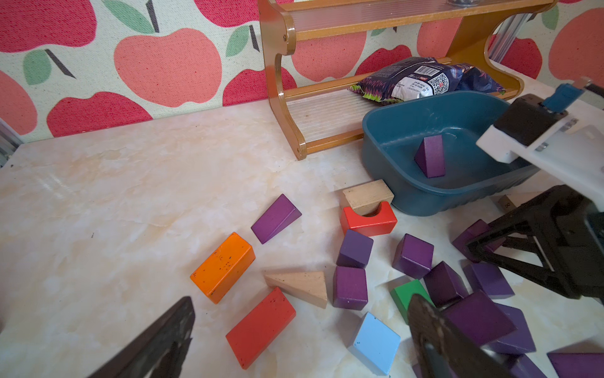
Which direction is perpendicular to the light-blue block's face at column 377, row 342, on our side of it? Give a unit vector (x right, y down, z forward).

x=-0.02, y=-0.63, z=-0.77

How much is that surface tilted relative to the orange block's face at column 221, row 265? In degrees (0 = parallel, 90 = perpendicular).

2 deg

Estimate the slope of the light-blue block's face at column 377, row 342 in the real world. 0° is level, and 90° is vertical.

1 deg

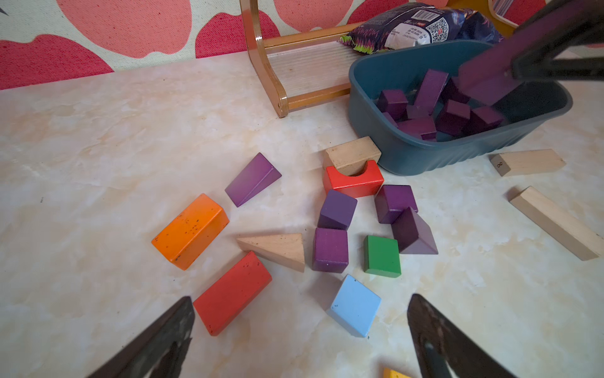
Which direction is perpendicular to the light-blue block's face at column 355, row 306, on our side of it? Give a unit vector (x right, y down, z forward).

x=0.00, y=-0.52, z=-0.85

